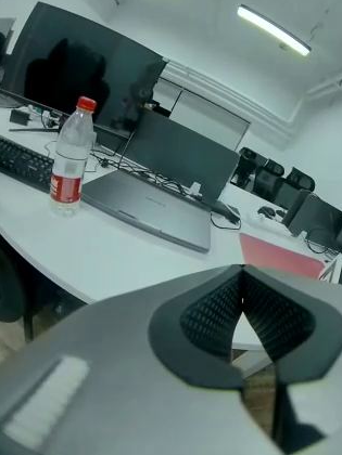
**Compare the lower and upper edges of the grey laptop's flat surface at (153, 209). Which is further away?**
upper

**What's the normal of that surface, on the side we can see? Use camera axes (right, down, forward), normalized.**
[0.32, -0.76, -0.57]

